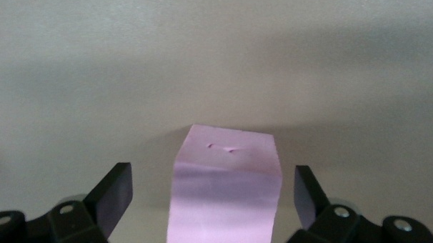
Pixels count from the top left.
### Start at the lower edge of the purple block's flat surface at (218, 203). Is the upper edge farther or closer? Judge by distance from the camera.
Closer

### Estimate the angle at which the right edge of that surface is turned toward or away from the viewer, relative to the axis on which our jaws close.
Toward by 4°

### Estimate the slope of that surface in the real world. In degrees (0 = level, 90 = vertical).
0°

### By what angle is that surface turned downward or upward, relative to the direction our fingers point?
Down by 5°

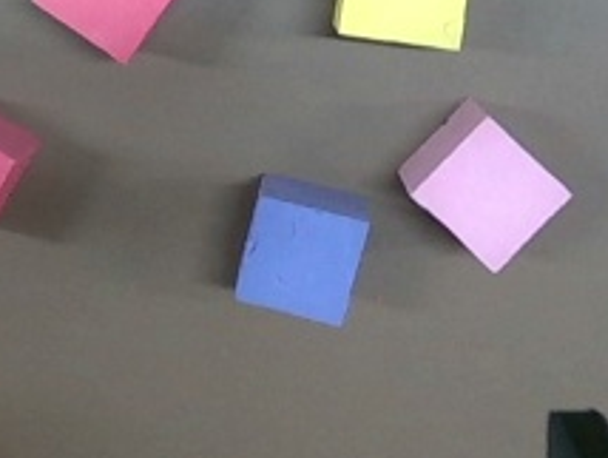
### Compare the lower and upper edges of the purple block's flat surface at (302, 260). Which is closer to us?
Upper

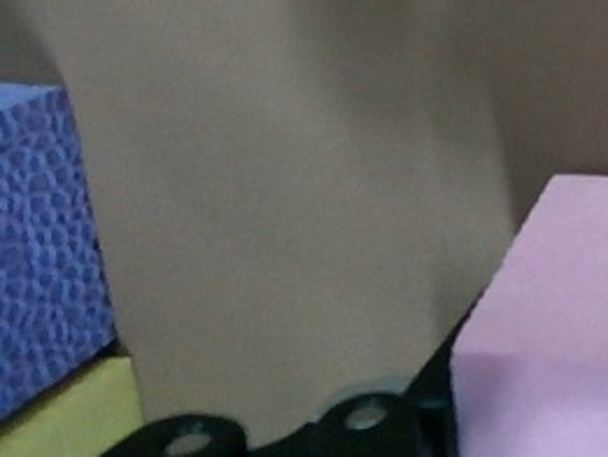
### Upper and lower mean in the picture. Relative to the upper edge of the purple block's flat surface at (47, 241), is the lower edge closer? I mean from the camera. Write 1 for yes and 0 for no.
0

